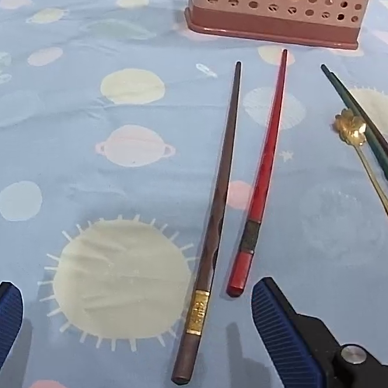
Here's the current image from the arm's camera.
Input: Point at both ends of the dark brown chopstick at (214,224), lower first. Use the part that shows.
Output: (178,385) and (238,62)
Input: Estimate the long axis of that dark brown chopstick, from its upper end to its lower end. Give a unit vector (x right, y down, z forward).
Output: (-0.18, 0.74, -0.65)
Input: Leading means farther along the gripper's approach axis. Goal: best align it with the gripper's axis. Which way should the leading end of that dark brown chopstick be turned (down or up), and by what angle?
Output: Turn it down by 34 degrees
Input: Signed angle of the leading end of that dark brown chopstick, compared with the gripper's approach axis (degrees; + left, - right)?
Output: -20
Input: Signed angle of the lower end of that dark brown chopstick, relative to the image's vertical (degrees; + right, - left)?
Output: -11
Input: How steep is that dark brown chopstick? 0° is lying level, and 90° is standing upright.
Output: 1 degree
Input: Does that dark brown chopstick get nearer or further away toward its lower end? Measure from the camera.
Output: Nearer
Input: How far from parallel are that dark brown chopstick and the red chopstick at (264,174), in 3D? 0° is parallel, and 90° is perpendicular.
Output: 6 degrees
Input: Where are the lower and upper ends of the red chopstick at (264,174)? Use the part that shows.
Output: (233,297) and (284,49)
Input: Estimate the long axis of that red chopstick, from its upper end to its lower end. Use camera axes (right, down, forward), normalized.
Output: (-0.29, 0.71, -0.64)
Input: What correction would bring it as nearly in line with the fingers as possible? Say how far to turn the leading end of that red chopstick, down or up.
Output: Turn it down by 34 degrees
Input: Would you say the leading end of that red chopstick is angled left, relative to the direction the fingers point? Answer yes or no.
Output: No
